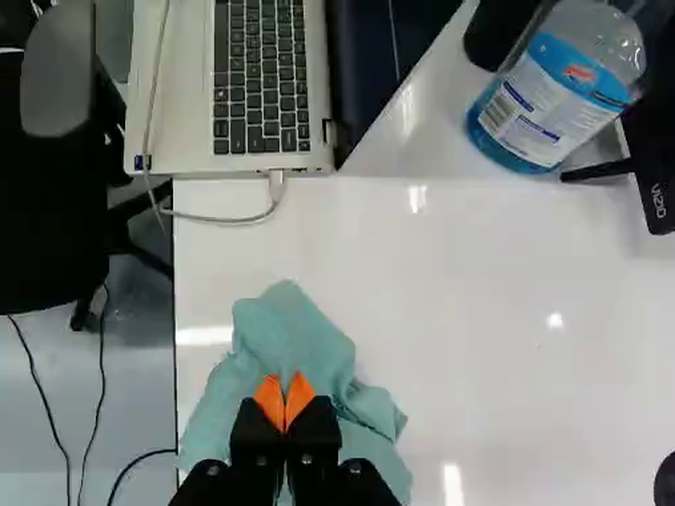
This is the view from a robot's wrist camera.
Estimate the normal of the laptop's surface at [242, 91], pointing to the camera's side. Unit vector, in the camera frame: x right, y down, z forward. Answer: x=0.17, y=-0.36, z=-0.92
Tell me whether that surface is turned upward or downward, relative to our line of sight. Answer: up
